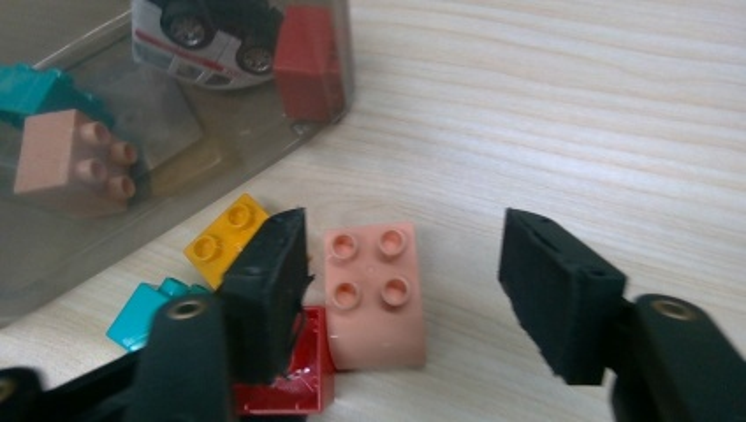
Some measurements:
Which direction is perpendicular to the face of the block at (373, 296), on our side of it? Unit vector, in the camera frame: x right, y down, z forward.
(-0.09, -0.33, -0.94)
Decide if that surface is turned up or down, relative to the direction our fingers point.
up
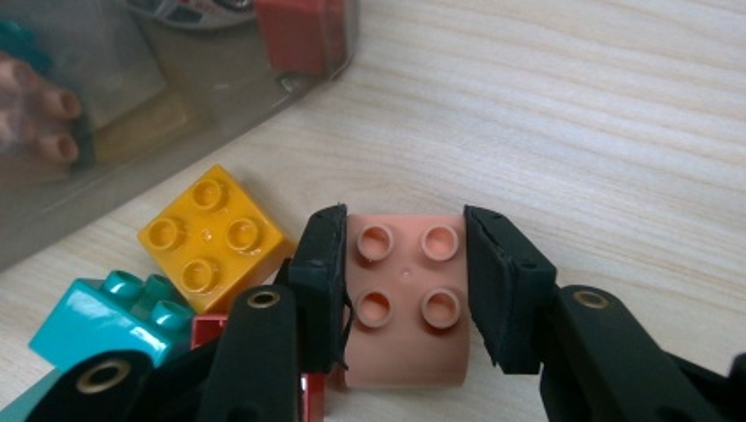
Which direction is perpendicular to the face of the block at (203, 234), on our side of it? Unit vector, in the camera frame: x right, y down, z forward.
(-0.02, -0.22, -0.98)
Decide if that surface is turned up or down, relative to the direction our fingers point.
up
